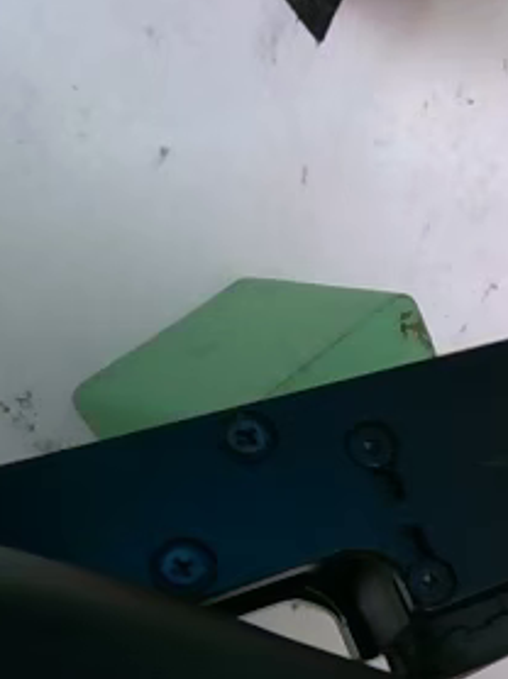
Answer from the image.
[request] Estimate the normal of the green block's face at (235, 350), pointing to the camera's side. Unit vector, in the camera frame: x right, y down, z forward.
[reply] [-0.42, -0.83, -0.37]
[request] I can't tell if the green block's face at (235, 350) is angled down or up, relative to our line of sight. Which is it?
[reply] Up
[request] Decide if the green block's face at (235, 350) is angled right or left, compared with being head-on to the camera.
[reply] Left
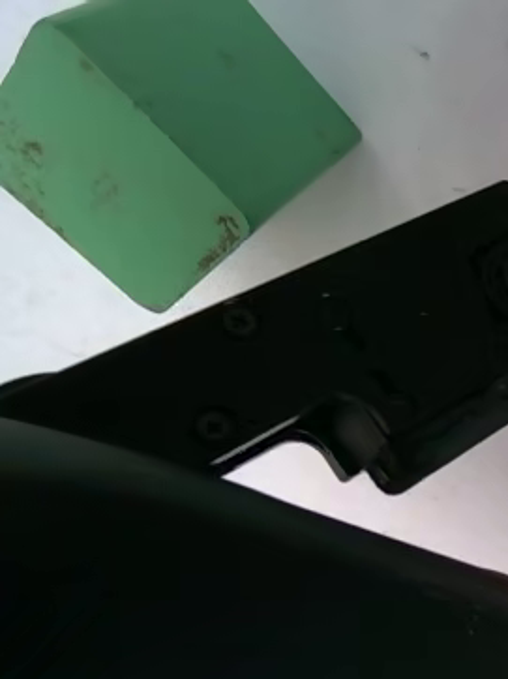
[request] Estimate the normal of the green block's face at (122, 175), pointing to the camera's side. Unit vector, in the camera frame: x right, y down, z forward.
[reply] [-0.52, 0.58, -0.63]
